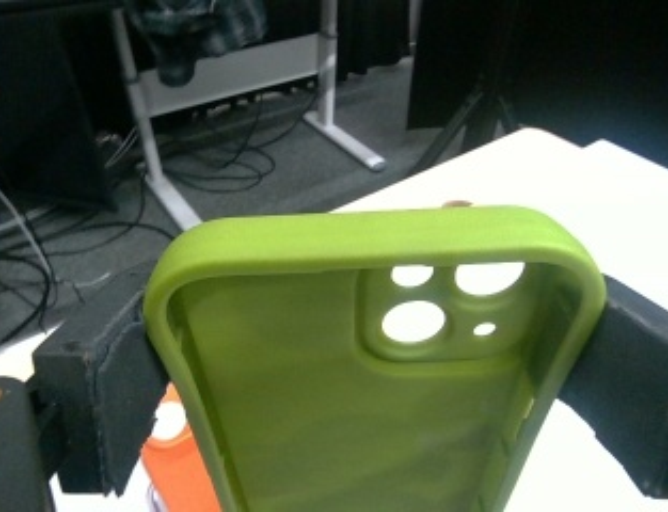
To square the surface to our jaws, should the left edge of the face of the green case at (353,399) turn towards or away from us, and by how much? turn it away from us by 3 degrees
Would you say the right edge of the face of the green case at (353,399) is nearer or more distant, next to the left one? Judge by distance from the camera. more distant
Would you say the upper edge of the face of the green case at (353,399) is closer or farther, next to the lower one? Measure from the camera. closer
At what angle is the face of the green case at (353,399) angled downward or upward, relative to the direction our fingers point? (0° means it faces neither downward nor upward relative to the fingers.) down by 13 degrees
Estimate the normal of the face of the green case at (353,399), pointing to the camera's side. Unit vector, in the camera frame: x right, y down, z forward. [0.08, 0.52, -0.85]
